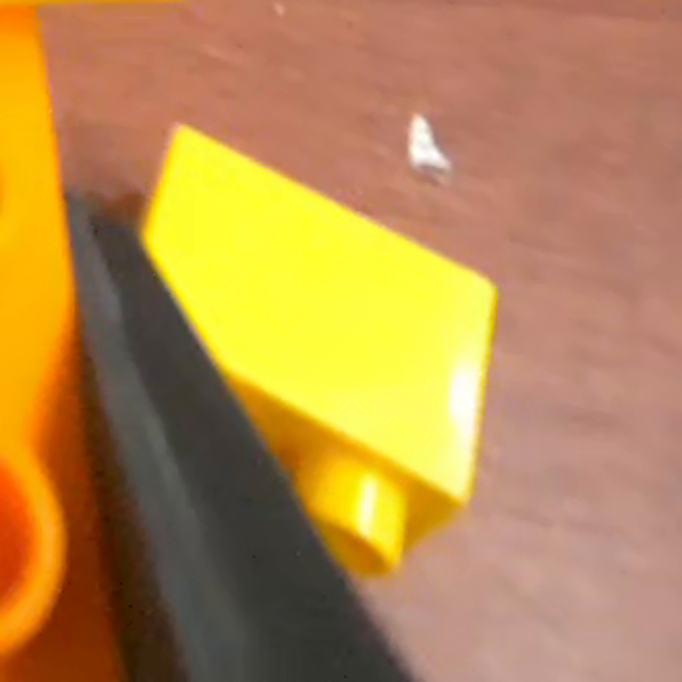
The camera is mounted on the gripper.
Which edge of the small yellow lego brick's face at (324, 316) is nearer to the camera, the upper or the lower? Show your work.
Normal (right, down, forward): x=0.35, y=-0.37, z=-0.86
Result: Lower.
